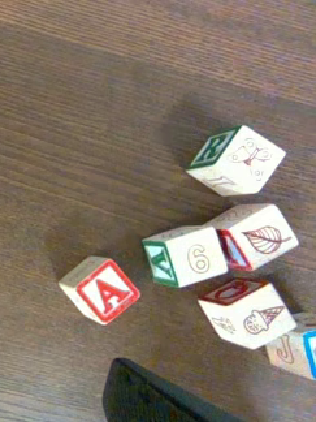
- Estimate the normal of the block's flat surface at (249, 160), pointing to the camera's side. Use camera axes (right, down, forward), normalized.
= [0.45, -0.01, -0.89]
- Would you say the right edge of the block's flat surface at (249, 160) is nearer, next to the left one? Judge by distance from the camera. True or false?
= False
